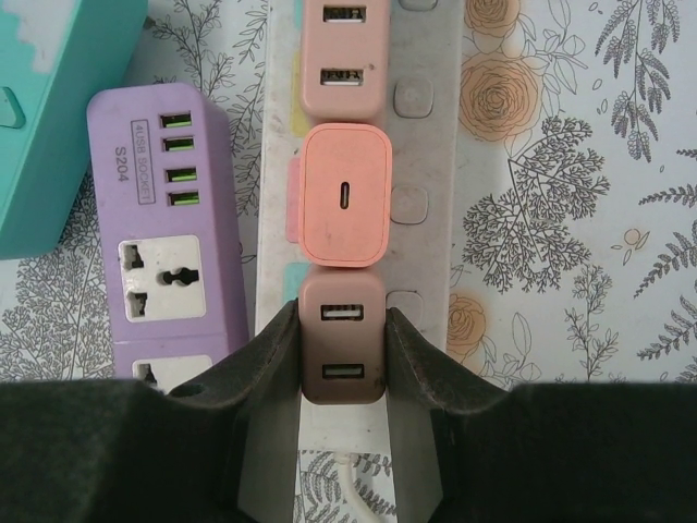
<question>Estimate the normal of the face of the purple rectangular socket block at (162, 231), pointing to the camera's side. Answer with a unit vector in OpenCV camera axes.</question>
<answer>[-0.03, 0.06, -1.00]</answer>
